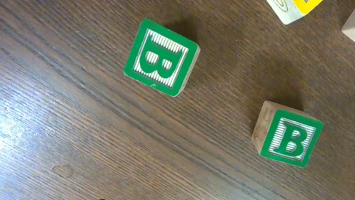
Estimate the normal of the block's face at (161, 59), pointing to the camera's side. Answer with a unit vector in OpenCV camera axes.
x=-0.16, y=0.16, z=-0.97

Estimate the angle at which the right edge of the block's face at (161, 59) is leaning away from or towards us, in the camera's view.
towards us by 12 degrees

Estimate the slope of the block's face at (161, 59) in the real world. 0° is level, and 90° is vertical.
1 degree

